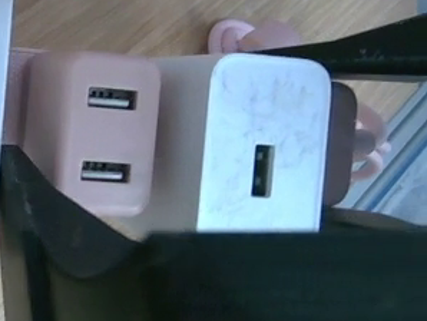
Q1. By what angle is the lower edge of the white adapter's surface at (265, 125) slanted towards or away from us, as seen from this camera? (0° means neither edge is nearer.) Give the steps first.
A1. Normal (right, down, forward): [0.51, 0.14, -0.85]
Result: Away by 6°

